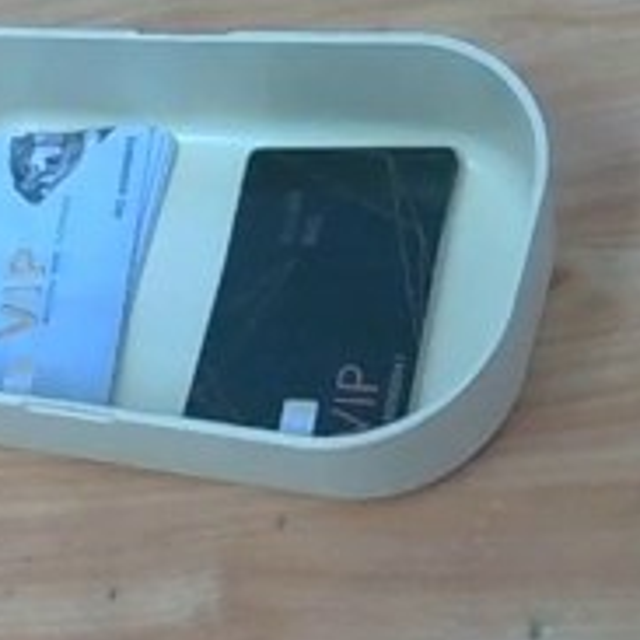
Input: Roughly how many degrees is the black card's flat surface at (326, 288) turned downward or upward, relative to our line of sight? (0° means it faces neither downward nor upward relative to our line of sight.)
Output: up by 28 degrees
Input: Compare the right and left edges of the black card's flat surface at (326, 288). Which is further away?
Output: left
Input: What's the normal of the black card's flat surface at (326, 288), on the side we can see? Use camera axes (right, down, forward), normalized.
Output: [-0.23, -0.44, -0.87]
